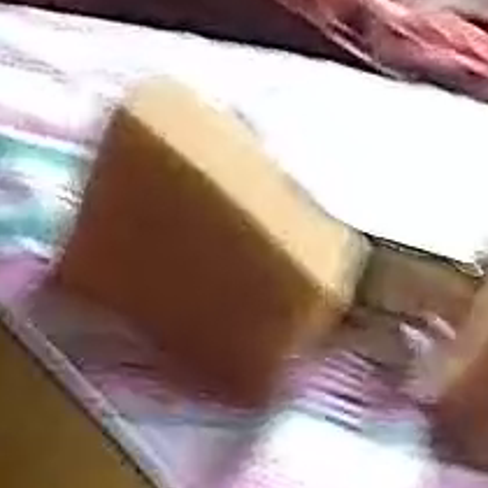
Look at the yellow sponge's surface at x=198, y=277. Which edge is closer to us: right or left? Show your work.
Normal (right, down, forward): (-0.26, 0.23, -0.94)
Result: Right

